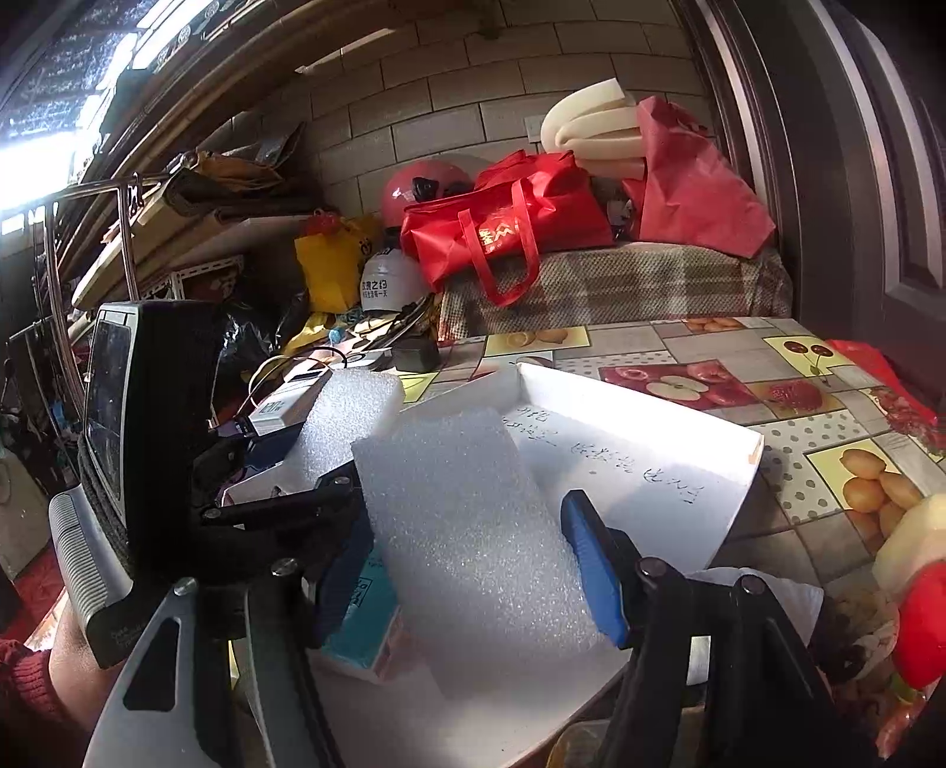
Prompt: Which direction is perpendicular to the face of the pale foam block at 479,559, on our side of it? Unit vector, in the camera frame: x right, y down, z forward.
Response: [-0.04, -0.68, -0.73]

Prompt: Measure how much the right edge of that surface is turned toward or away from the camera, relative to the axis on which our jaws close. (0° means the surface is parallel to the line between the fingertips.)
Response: 3° toward

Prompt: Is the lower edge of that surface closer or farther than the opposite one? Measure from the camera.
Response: closer

